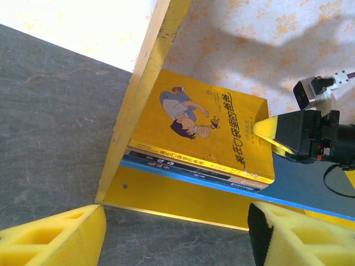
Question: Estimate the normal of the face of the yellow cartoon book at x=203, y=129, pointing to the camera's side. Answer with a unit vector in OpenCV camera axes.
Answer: x=0.40, y=-0.53, z=-0.74

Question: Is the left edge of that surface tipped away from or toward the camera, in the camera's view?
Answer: Toward the camera.

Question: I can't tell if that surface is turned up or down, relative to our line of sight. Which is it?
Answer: Up.

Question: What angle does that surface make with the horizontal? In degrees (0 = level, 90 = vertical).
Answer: 5 degrees.

